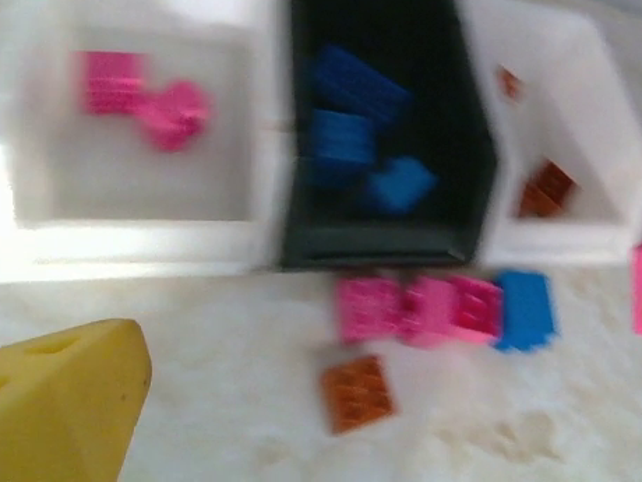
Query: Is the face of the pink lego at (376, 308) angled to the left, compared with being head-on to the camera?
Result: No
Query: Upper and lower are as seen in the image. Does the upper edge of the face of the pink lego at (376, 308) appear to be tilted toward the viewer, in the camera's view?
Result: No
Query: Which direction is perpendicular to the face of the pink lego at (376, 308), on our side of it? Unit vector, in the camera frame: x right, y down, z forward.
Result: [0.15, -0.36, -0.92]
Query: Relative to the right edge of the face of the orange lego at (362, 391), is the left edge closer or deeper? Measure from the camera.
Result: Closer
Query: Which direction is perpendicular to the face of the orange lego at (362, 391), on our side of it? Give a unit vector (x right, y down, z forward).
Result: [0.23, -0.33, -0.92]
